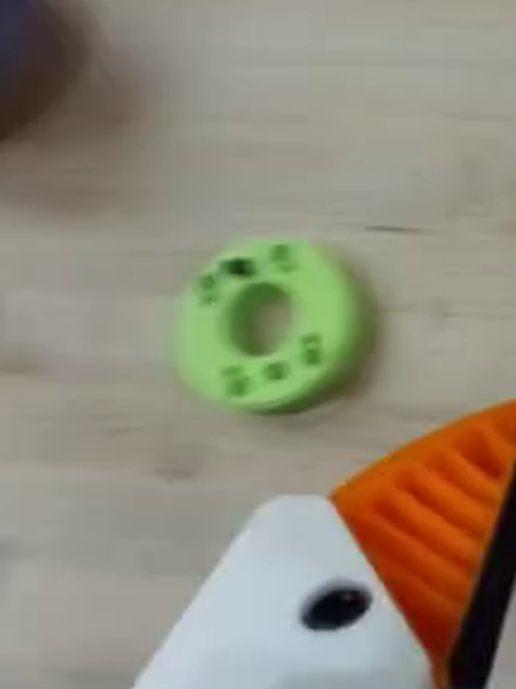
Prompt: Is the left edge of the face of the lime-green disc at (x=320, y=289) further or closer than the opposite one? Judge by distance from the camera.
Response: further

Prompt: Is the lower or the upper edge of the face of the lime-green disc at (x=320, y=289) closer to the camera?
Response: lower

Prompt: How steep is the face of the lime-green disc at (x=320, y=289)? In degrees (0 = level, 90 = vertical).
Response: 0°

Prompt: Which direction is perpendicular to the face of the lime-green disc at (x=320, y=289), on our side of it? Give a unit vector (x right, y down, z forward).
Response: (-0.54, -0.24, -0.81)

